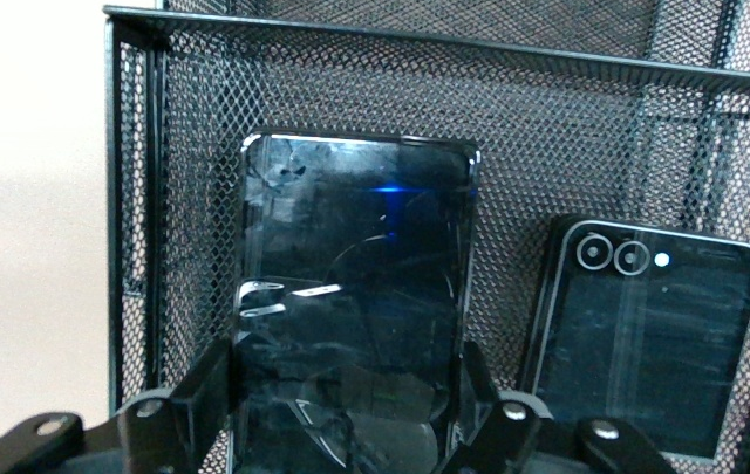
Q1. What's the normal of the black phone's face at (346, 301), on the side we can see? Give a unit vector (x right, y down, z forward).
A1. [-0.03, 0.17, -0.99]

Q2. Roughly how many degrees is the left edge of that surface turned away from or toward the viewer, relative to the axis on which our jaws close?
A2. 2 deg away from the viewer

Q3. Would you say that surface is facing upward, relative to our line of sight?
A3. No

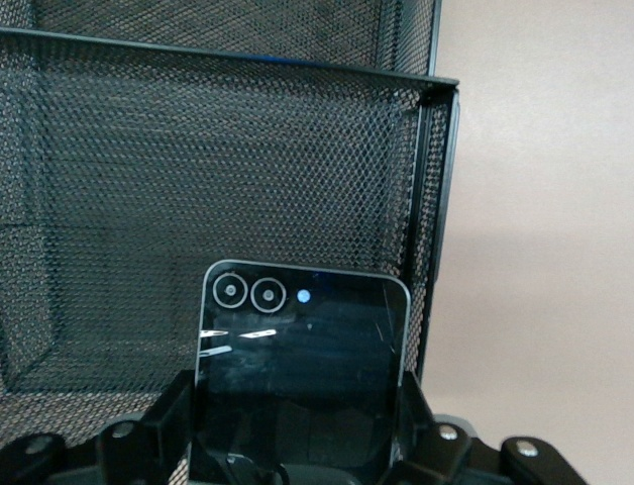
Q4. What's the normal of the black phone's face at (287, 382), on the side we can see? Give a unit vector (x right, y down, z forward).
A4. [0.04, 0.01, -1.00]

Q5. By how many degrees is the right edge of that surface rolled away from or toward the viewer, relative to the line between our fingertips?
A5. 3 deg away from the viewer

